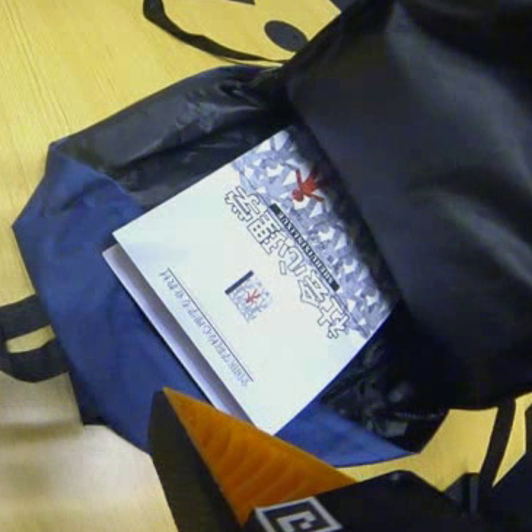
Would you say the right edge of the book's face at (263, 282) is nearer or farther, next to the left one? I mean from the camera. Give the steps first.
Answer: Normal (right, down, forward): [0.44, -0.24, -0.86]
Result: farther
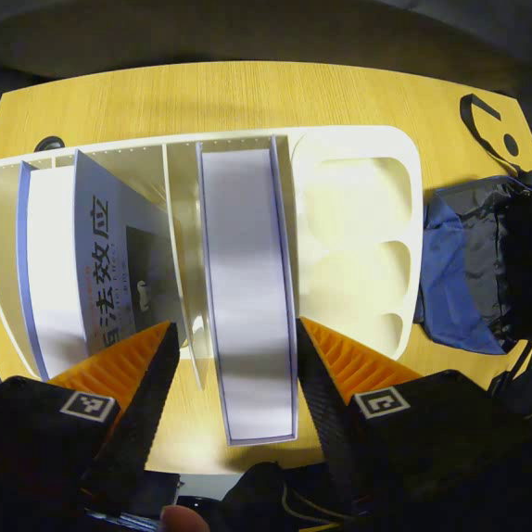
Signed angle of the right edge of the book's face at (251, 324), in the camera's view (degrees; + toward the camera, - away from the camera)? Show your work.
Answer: Normal (right, down, forward): [0.12, 0.02, -0.99]
Result: -4
